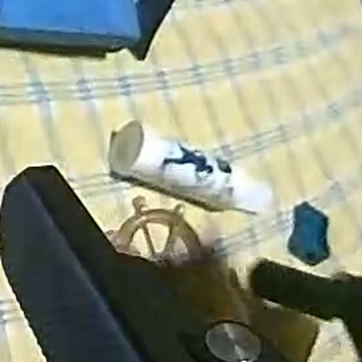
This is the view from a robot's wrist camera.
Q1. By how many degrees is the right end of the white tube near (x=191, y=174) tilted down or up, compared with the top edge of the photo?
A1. Down by 19 degrees

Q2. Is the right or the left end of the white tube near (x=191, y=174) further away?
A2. Right

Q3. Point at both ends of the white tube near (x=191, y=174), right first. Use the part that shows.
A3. (x=274, y=202) and (x=108, y=145)

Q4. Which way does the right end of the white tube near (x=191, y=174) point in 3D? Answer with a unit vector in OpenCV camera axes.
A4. (0.72, 0.25, 0.65)

